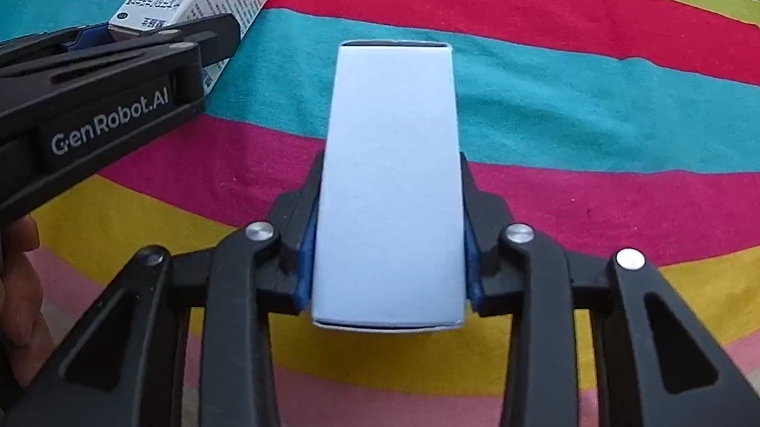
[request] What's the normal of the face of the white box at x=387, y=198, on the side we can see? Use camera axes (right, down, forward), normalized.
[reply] (-0.04, -0.25, -0.97)
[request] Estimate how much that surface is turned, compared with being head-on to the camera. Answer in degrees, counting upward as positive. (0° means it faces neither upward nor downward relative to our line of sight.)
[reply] 17
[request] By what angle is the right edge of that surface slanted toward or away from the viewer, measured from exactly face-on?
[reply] 1° toward.
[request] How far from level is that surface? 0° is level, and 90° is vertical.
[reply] 2°.
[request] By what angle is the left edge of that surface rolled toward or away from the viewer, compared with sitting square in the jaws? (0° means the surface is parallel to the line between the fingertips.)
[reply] 1° away.
